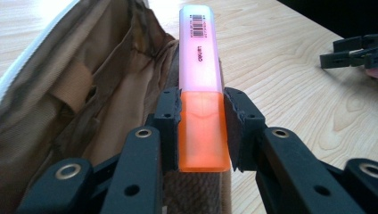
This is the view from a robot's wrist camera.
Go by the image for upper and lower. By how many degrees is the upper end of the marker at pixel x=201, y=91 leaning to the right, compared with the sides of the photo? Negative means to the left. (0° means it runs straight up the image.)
-3
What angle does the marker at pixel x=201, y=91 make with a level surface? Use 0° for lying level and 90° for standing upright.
12°
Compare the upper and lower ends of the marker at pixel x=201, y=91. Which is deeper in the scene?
Upper
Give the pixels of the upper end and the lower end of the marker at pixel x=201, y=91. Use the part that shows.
x=195, y=5 and x=206, y=172
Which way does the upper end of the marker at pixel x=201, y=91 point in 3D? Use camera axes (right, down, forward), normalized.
[-0.02, -0.89, 0.45]
